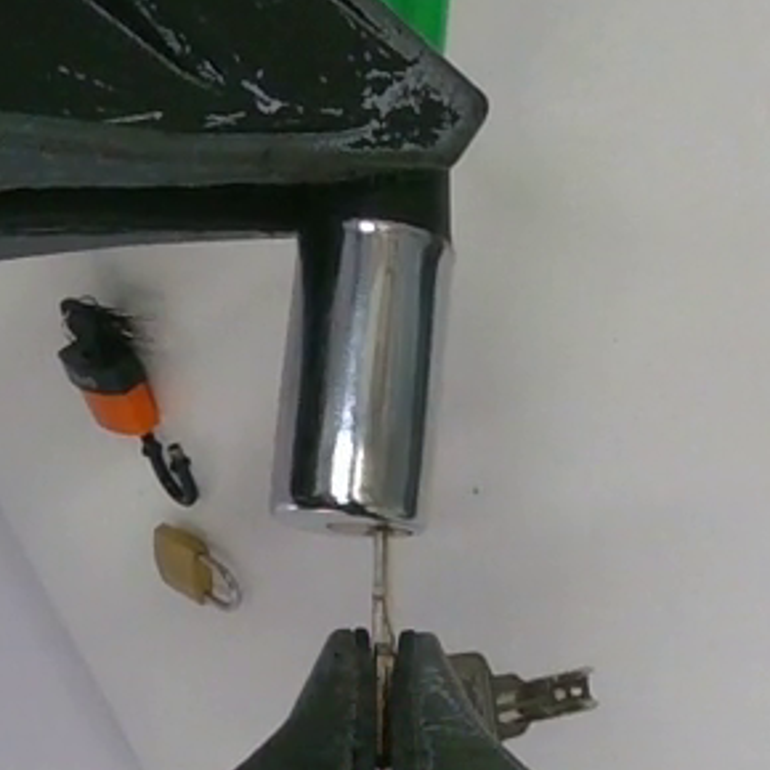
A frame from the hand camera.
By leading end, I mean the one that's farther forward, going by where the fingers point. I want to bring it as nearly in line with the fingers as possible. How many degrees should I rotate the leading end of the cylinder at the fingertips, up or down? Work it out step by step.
Ends: upper [375, 219]; lower [348, 533]
Axis, lower to upper (right, down, forward): x=0.08, y=-0.97, z=0.25
Fingers: x=0.01, y=-0.70, z=0.72
Result: turn it 31° down

